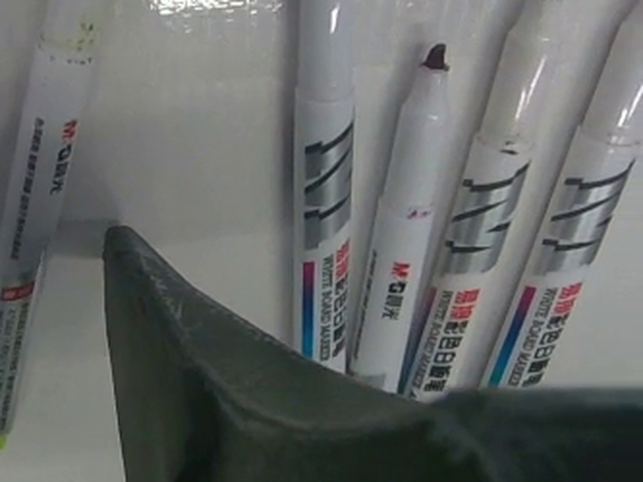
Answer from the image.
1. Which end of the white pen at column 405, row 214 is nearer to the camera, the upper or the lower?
Upper
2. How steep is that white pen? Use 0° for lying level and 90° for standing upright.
4 degrees
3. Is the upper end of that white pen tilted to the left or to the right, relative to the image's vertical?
Right
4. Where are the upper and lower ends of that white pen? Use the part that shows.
column 438, row 44 and column 372, row 386
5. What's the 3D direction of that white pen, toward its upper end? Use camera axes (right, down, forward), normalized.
(0.12, -0.81, -0.57)
